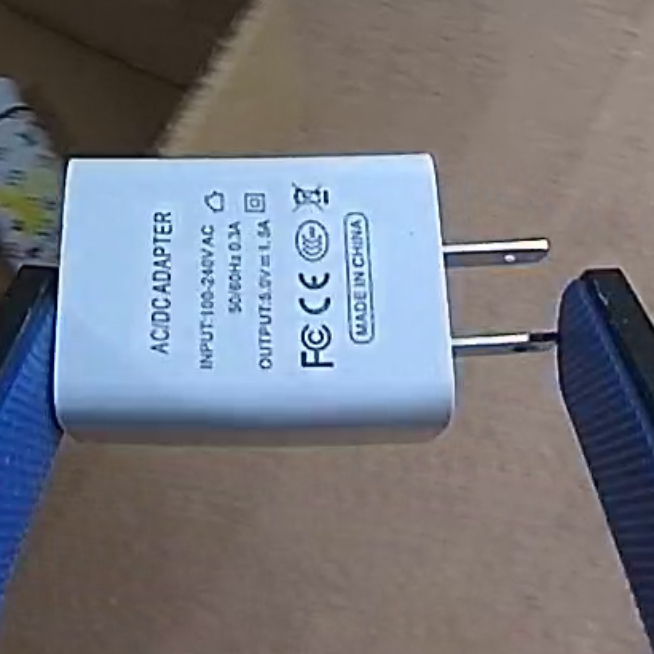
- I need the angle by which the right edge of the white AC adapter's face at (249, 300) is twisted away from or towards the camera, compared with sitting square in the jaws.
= 4° away from the camera
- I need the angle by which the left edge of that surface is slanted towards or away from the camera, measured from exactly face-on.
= 1° towards the camera
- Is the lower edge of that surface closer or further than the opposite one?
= Closer
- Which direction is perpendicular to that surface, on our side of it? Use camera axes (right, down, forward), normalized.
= x=0.09, y=-0.32, z=-0.94
